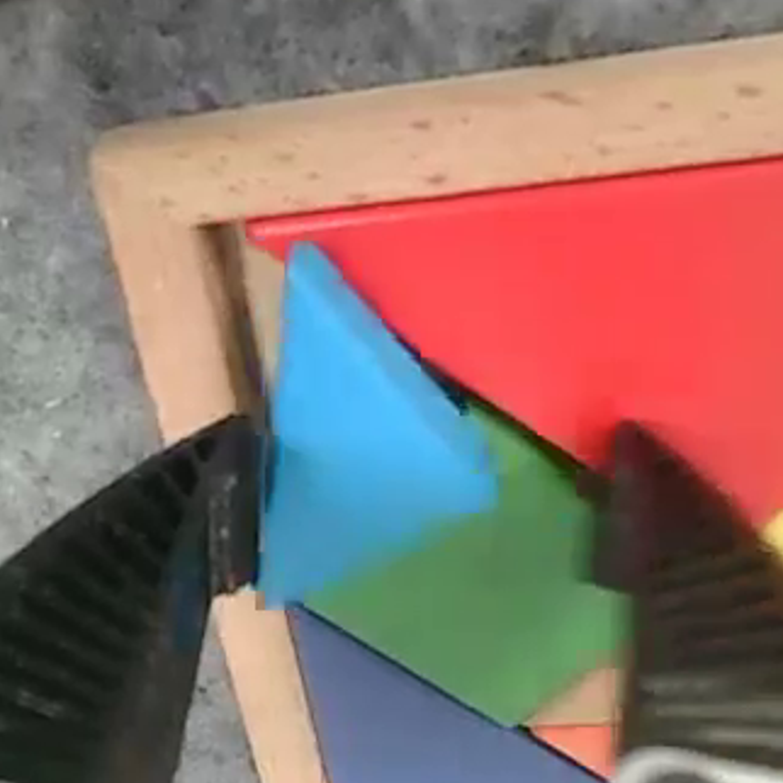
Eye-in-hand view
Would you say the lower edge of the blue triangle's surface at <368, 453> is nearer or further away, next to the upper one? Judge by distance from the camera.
Further away.

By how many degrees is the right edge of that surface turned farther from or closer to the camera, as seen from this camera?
Farther from the camera by 7°.

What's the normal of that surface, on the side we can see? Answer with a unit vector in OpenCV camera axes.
[0.12, 0.40, -0.91]

